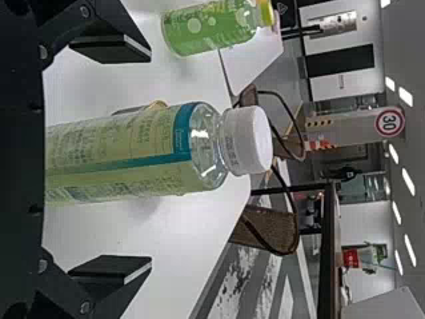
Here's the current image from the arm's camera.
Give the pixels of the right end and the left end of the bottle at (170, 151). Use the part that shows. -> (270, 136) and (39, 171)
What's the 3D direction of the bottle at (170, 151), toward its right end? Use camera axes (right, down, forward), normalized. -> x=0.93, y=-0.14, z=-0.34
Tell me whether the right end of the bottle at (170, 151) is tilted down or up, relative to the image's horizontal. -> up
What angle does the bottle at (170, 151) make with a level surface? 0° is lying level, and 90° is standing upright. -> 84°
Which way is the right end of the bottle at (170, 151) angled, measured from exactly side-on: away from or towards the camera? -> towards
